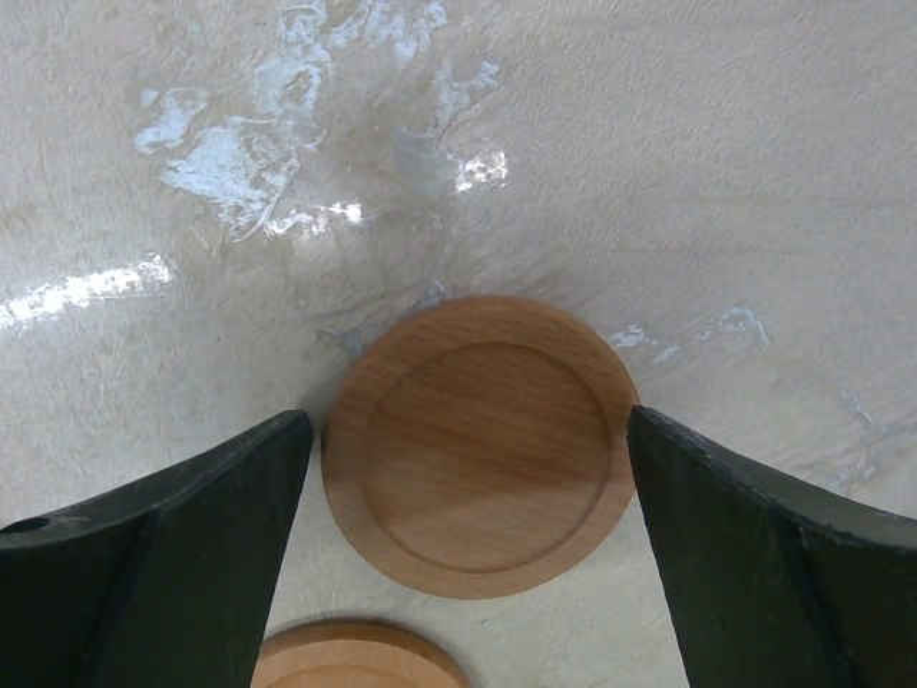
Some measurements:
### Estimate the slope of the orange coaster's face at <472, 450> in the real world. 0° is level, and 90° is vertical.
1°

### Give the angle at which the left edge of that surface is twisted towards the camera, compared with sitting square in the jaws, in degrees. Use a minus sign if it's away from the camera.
7

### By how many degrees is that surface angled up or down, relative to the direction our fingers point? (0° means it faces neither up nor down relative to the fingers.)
up by 34°

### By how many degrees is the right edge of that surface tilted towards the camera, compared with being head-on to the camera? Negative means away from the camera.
-8

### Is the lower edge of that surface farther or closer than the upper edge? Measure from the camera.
farther

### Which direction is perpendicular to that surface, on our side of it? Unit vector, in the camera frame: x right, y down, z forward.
x=0.10, y=0.27, z=-0.96

